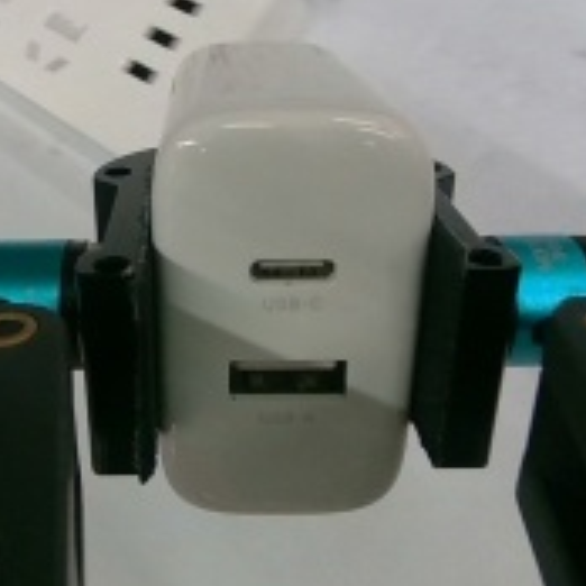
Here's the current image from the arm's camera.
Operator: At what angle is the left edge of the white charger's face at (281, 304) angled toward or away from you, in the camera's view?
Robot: 7° toward
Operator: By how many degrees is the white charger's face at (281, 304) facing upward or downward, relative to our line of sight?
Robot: 24° down
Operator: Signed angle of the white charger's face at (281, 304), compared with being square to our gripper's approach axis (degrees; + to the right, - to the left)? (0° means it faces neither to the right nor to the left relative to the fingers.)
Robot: 0
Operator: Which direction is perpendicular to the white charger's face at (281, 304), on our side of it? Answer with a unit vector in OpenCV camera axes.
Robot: (0.12, 0.38, -0.92)
